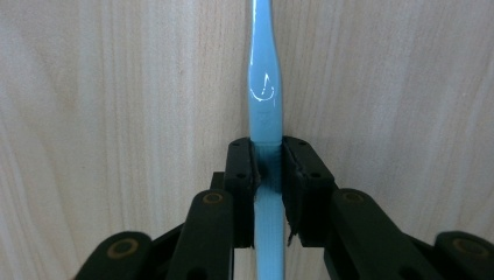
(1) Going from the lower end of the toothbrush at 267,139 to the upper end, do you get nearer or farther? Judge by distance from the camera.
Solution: nearer
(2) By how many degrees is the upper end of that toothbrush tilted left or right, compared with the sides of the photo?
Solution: left by 3 degrees
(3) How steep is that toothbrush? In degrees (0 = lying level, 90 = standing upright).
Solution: 3 degrees
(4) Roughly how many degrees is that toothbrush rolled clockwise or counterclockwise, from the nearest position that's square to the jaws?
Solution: counterclockwise by 4 degrees
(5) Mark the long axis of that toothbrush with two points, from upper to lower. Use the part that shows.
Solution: 259,0 and 275,279
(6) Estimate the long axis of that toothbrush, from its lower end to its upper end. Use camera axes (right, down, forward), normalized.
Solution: (-0.08, -0.96, -0.25)
